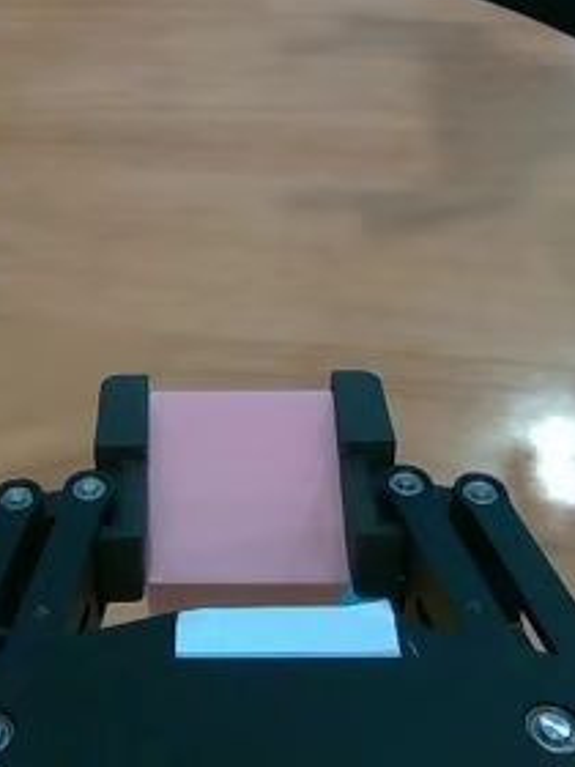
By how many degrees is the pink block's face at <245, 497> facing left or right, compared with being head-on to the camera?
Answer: 0°
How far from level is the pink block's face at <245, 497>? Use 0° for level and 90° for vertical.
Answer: 4°
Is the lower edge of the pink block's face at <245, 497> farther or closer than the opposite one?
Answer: Closer
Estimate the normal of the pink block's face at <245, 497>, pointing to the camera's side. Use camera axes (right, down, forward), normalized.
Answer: (0.02, -0.54, -0.84)
